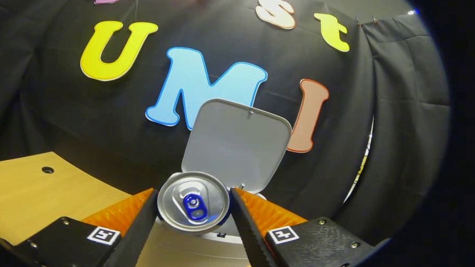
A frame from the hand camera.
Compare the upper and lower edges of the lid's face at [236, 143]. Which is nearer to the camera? upper
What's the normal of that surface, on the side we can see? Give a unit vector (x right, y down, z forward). (0.10, 0.24, -0.97)
